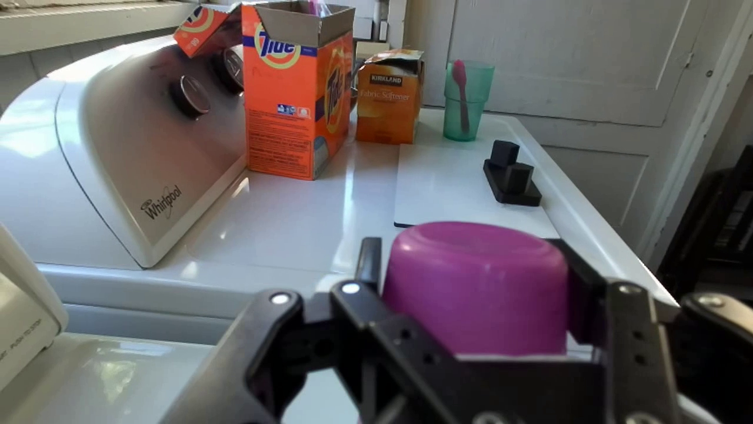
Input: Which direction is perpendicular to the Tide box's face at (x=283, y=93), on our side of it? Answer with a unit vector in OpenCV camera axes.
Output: x=-0.17, y=0.46, z=-0.87
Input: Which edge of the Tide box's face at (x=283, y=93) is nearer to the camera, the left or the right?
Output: the right edge
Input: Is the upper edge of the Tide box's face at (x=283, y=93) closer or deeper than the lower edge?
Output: closer
